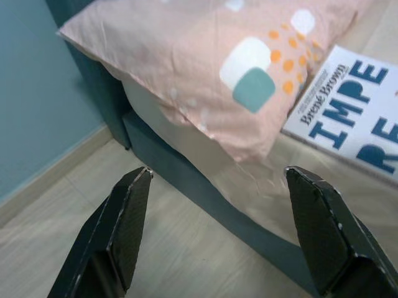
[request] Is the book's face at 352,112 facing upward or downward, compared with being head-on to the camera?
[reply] up
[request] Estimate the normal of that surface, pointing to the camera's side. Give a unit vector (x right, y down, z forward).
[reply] (-0.33, -0.33, -0.89)
